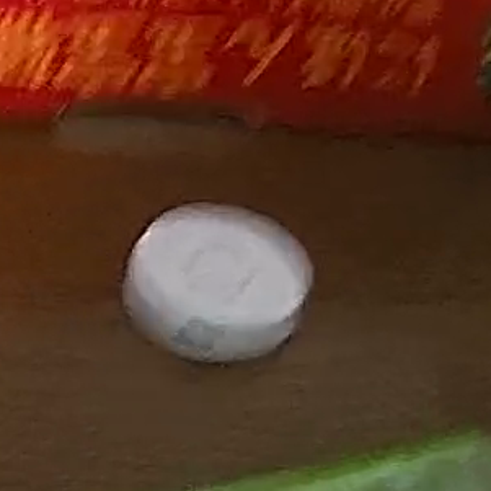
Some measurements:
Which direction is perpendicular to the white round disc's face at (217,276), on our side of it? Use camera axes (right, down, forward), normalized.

(0.24, -0.75, -0.62)

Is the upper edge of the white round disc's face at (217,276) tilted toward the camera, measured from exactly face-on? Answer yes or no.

no

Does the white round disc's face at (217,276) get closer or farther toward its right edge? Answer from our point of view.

farther

